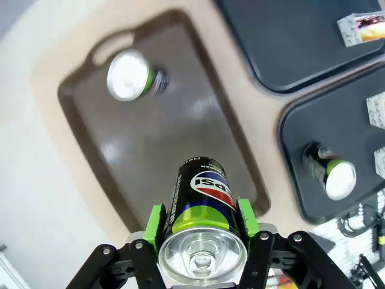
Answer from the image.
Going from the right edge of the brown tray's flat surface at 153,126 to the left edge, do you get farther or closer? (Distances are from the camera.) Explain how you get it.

Normal (right, down, forward): [-0.11, 0.26, -0.96]
Result: farther

